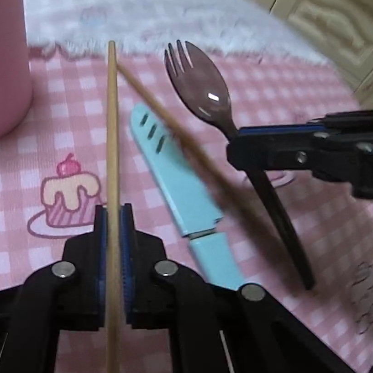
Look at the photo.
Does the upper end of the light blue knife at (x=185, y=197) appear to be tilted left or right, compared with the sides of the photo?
Left.
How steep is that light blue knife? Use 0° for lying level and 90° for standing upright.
2 deg.
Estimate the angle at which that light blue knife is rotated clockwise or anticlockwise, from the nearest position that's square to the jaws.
31 deg anticlockwise.
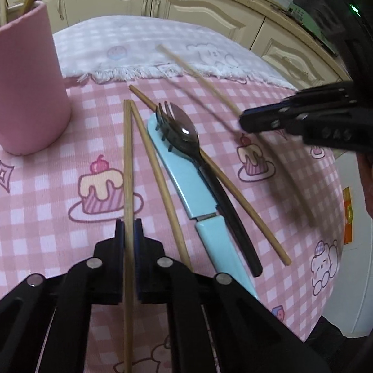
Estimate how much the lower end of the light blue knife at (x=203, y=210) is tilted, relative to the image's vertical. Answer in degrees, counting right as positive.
30
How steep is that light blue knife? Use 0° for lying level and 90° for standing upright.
2 deg.
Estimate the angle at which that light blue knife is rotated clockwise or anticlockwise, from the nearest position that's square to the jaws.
32 deg anticlockwise.
